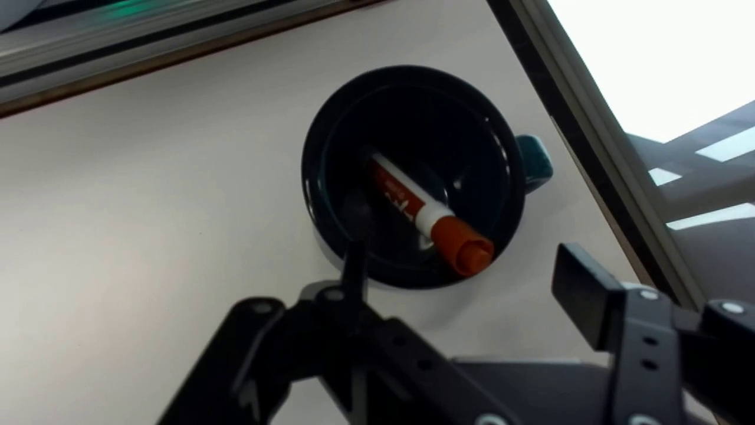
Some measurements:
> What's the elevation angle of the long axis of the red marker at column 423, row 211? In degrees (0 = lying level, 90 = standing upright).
47°
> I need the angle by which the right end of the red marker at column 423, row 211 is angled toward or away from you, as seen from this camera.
toward by 51°
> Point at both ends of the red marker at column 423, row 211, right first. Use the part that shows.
column 483, row 269 and column 364, row 155
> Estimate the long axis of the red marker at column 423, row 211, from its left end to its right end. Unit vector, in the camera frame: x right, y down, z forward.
x=0.39, y=0.46, z=-0.80
